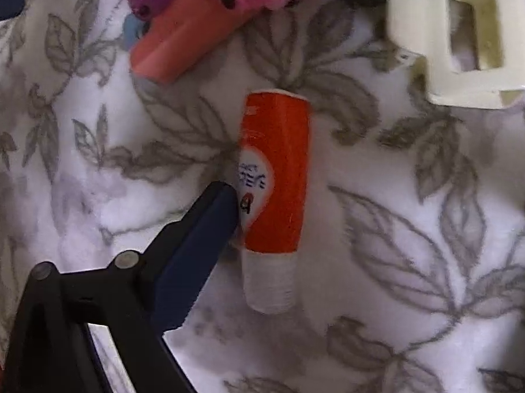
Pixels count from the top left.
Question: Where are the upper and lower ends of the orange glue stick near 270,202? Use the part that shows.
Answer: 277,90 and 271,314

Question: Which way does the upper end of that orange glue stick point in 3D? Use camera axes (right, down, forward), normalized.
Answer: x=0.05, y=-0.98, z=-0.18

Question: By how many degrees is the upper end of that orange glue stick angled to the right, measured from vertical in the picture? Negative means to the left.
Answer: 2

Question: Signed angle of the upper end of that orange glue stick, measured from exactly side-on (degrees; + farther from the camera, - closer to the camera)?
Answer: -12

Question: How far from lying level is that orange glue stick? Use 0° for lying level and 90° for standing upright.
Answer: 8°

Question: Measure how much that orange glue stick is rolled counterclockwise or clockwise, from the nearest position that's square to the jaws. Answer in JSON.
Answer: {"direction": "CW", "degrees": 3}

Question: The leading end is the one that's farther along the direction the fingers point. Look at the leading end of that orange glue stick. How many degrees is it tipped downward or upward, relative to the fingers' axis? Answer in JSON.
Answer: {"direction": "up", "degrees": 66}

